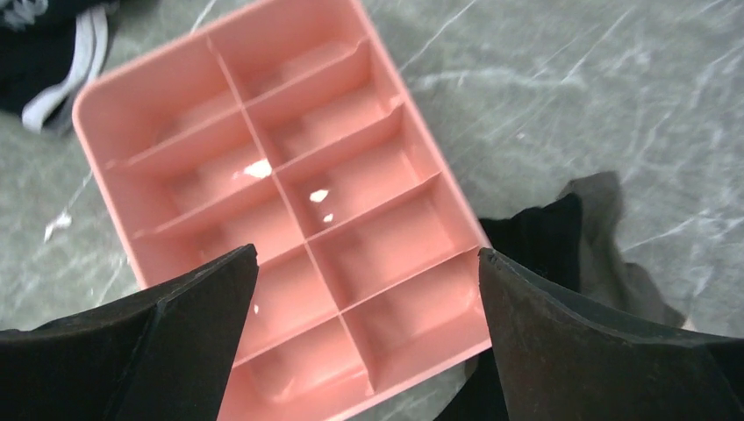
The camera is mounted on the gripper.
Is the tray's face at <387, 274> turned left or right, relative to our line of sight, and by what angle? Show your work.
Normal (right, down, forward): (-0.05, -0.09, -0.99)
Result: Left by 1 deg
